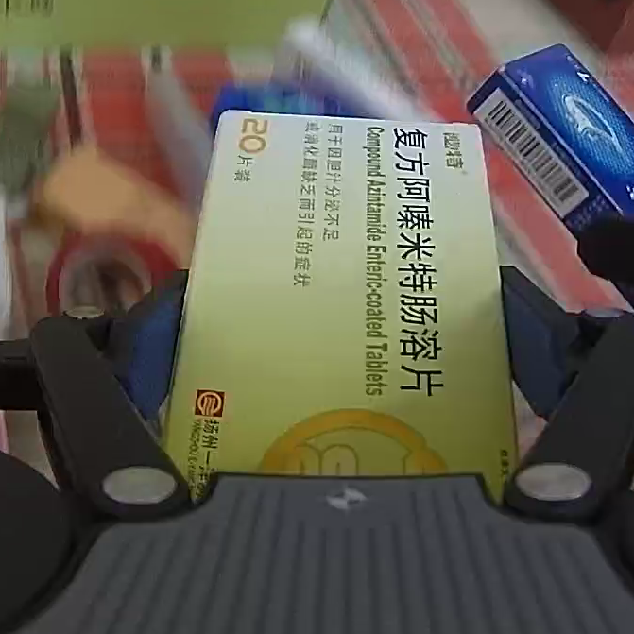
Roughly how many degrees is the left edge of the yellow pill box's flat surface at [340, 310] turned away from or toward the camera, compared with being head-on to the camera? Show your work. Normal (right, down, forward): [0.05, -0.42, -0.90]
Result: toward the camera by 5°
